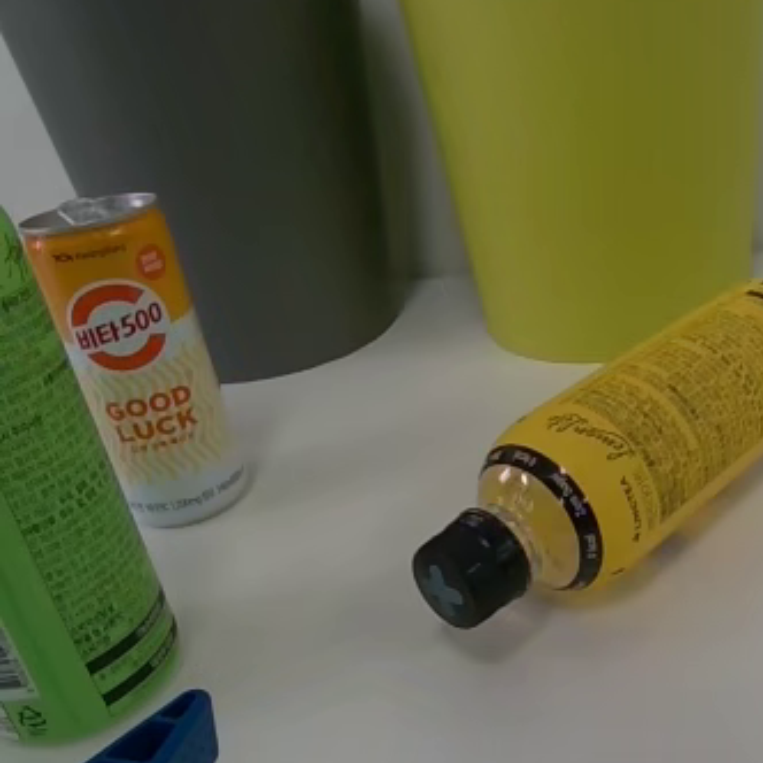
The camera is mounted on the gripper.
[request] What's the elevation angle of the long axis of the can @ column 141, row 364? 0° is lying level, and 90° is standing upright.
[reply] 87°.
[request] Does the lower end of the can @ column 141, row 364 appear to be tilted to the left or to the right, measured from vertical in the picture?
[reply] Right.
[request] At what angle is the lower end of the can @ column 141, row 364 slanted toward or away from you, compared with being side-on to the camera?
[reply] 19° away.
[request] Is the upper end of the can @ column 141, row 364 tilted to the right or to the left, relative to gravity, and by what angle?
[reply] 3° right.
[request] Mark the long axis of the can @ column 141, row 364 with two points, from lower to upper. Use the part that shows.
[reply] column 190, row 521 and column 89, row 196
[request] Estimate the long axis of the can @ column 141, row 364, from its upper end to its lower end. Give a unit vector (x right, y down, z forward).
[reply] (0.16, 0.91, 0.37)
